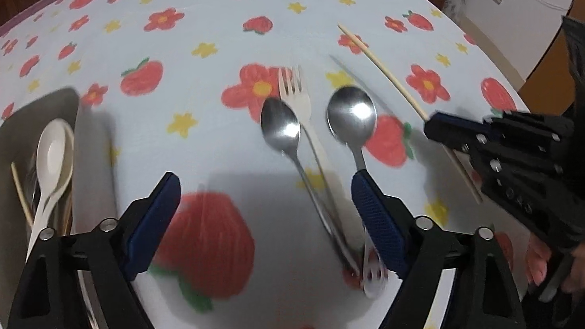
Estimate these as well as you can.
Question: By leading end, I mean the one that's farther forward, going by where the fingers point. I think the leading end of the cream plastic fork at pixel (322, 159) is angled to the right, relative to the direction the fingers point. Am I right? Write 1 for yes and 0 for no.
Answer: 0

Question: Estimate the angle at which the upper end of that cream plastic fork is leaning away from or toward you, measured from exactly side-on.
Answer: Away by 23°.

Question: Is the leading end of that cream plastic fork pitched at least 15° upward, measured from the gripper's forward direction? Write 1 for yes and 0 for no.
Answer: 1

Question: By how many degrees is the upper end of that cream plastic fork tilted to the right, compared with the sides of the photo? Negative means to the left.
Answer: -23

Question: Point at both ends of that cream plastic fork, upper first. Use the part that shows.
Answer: (282, 67) and (359, 252)

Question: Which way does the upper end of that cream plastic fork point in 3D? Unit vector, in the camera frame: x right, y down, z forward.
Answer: [-0.31, -0.88, 0.36]

